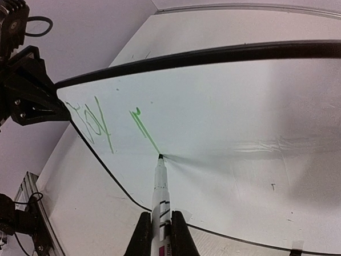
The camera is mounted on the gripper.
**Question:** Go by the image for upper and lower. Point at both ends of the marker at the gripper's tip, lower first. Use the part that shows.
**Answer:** (161,255) and (160,154)

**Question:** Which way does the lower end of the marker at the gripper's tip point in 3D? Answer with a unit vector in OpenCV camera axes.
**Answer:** [0.05, 0.37, -0.93]

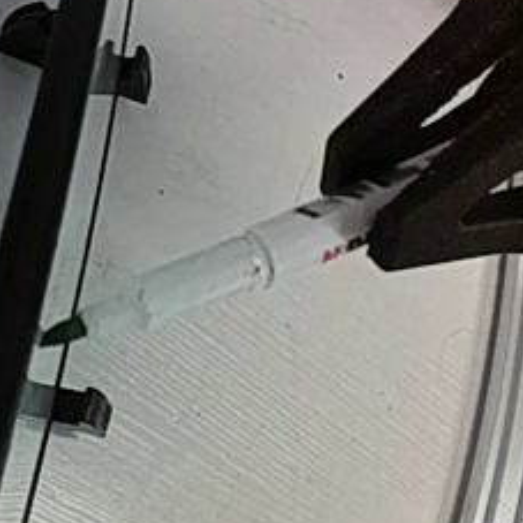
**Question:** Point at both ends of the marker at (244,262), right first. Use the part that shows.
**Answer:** (443,168) and (40,346)

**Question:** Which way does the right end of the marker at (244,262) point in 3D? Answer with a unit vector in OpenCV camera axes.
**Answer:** [0.85, -0.37, 0.38]

